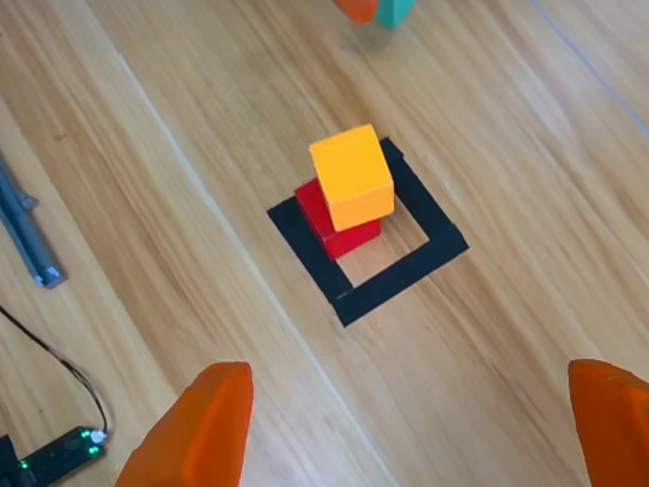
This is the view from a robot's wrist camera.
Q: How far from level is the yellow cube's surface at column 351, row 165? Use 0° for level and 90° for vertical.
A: 1°
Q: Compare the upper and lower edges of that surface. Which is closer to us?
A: The lower edge
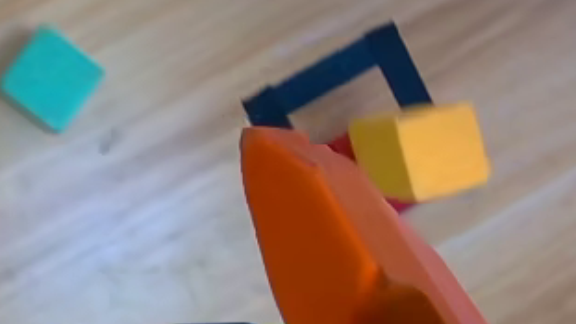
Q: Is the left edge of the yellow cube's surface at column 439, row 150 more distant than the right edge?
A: Nope
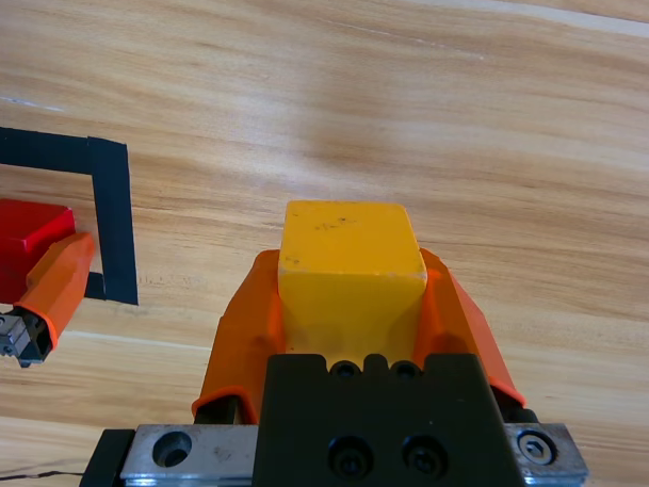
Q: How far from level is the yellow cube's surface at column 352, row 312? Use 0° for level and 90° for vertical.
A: 4°
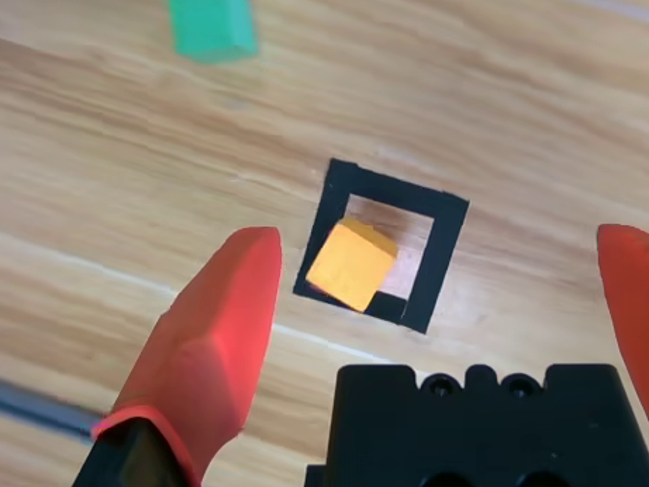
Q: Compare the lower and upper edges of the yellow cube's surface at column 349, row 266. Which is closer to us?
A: The upper edge
